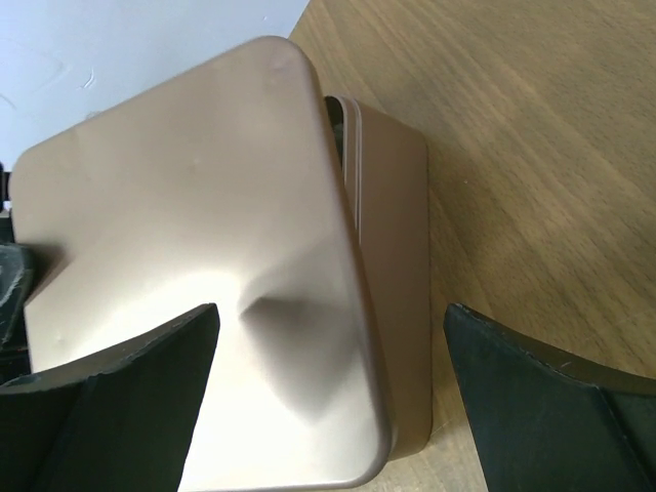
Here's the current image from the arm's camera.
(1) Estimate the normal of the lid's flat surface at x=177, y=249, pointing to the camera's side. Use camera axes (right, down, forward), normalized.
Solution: x=-0.36, y=-0.06, z=-0.93
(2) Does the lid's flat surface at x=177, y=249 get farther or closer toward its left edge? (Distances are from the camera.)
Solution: Farther
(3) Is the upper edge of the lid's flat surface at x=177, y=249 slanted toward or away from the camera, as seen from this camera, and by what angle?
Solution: 4° away
